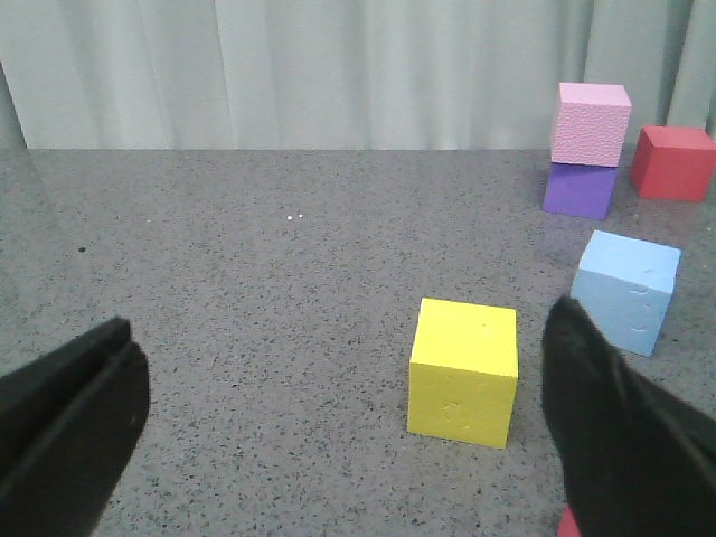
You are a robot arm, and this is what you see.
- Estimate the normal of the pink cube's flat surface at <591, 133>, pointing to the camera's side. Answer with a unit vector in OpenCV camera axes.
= [-0.33, 0.58, -0.75]
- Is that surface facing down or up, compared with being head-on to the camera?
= Down
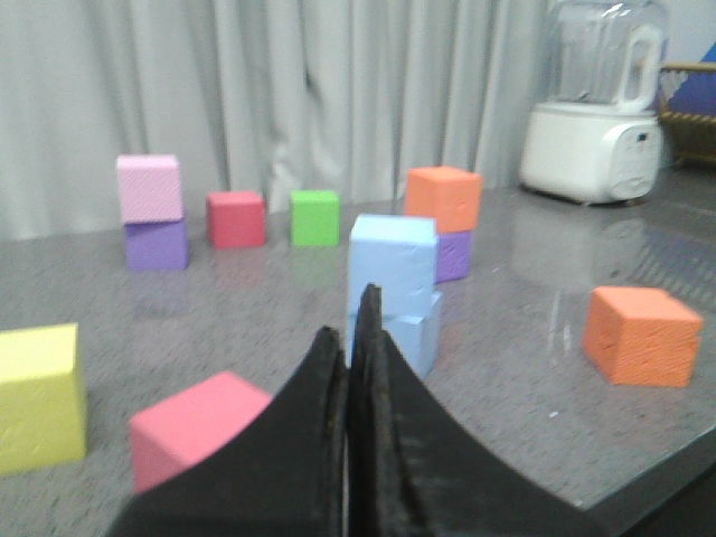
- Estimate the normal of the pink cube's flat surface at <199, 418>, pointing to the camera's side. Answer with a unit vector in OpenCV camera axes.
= [0.06, -0.93, -0.36]
